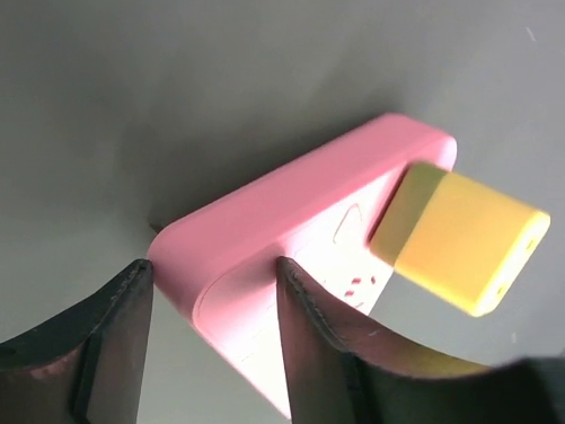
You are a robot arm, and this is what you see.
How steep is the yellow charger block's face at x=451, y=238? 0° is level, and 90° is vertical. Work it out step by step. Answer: Normal (right, down, forward): [-0.42, -0.07, -0.90]
Up: [0.53, 0.43, -0.73]
Result: 66 degrees
